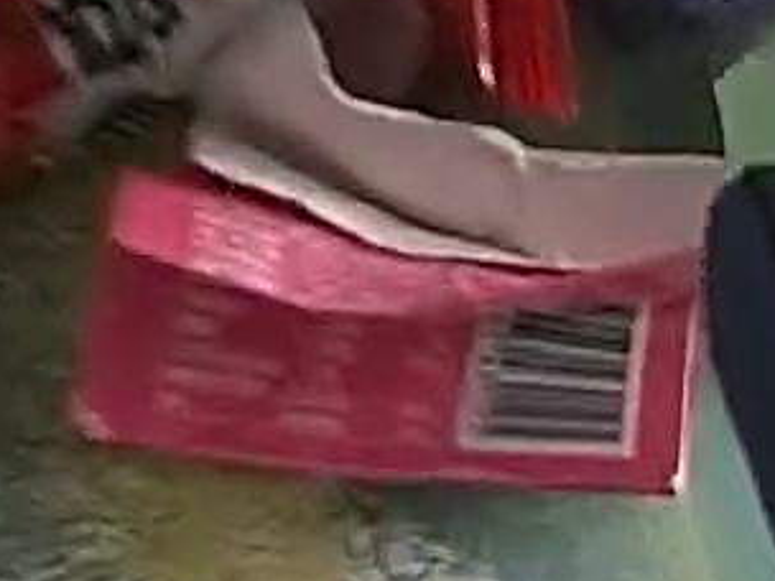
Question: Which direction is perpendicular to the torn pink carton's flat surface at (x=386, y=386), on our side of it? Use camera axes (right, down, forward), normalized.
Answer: [0.00, 0.11, -0.99]

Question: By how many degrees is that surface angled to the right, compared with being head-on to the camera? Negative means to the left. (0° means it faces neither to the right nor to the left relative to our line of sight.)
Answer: 0

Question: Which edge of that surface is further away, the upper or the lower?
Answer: Lower

